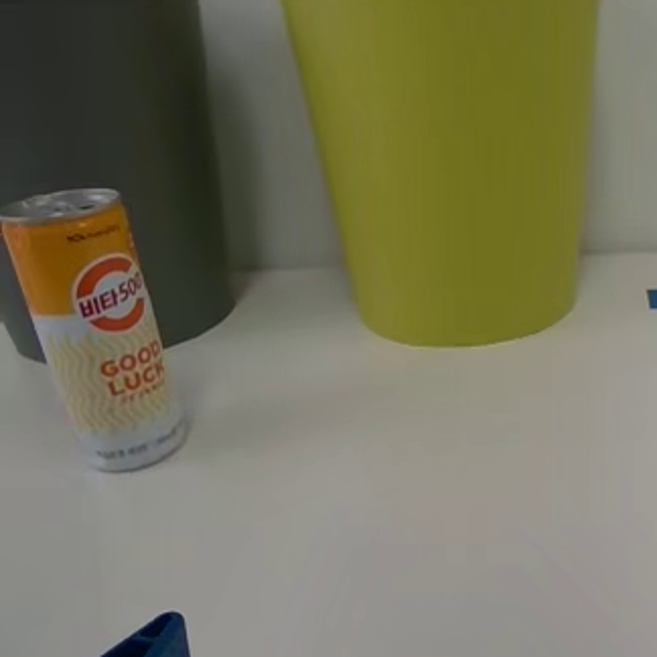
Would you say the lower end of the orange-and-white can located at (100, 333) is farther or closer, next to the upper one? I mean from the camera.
farther
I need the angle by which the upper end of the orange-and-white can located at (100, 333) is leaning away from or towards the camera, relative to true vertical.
0°
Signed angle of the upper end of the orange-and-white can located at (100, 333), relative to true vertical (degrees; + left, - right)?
1
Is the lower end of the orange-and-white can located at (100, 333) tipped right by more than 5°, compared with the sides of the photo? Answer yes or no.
yes
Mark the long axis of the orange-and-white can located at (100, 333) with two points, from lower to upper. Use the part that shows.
(143, 465) and (55, 192)
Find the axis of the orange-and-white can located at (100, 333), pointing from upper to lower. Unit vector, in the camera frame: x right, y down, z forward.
[0.15, 0.91, 0.39]
